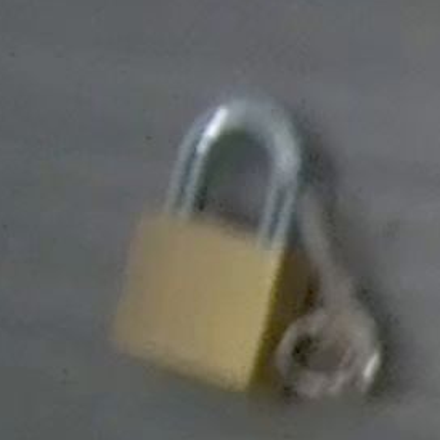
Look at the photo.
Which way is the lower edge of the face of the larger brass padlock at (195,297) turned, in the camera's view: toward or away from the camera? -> Toward.
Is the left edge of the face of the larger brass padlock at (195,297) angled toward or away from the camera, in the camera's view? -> Away.
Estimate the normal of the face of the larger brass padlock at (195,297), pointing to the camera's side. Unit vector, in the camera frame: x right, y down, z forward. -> [-0.74, -0.37, -0.56]
